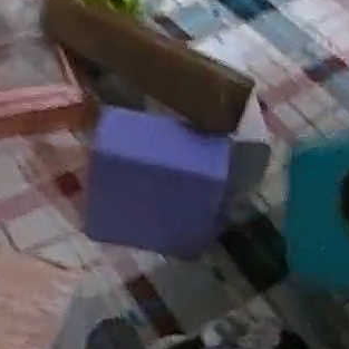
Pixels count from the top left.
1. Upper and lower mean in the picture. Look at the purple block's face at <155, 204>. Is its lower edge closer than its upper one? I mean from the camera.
Nope
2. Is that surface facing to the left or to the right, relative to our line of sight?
Left
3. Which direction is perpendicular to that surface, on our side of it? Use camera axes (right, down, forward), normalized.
[-0.13, 0.70, -0.70]
